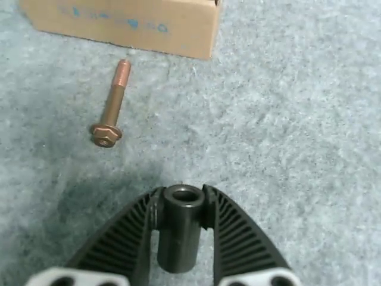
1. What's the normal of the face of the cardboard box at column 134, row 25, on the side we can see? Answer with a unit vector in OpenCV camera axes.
[-0.20, 0.88, -0.43]
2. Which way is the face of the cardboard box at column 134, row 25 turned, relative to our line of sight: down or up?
Down.
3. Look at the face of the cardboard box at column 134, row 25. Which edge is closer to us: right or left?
The right edge.
